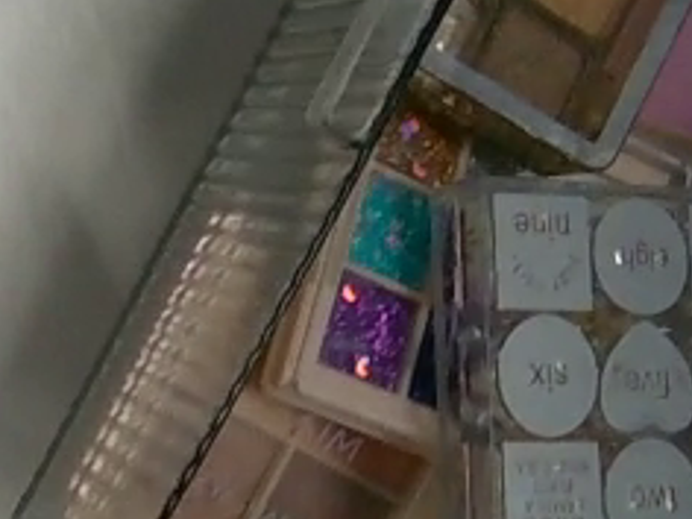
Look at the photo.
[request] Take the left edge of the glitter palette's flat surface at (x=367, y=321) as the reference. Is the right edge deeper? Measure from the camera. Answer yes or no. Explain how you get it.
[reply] Normal (right, down, forward): (0.65, -0.07, -0.76)
Result: yes
